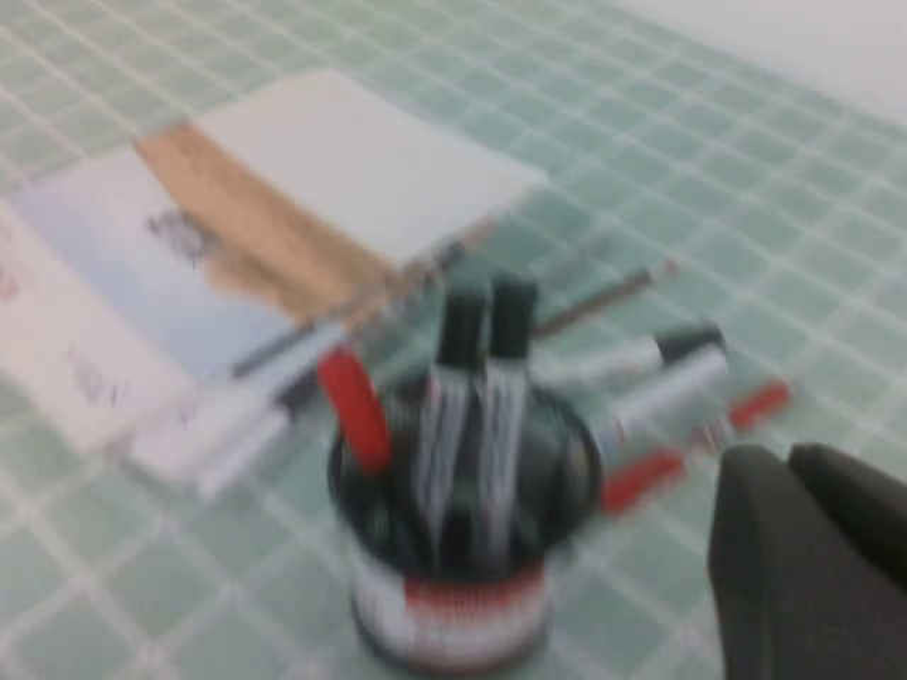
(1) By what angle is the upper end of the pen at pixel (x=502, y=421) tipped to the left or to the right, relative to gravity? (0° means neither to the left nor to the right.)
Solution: 3 degrees left.
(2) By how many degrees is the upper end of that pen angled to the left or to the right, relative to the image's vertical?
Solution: 5 degrees right.
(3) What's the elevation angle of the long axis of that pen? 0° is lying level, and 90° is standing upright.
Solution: 53 degrees.
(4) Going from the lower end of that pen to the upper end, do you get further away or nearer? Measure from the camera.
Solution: Nearer.
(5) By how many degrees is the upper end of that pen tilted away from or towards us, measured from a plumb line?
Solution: 37 degrees away.
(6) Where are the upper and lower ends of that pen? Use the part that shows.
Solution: (x=516, y=278) and (x=488, y=568)
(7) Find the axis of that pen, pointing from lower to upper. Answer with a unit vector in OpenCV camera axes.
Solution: (0.08, -0.99, -0.15)
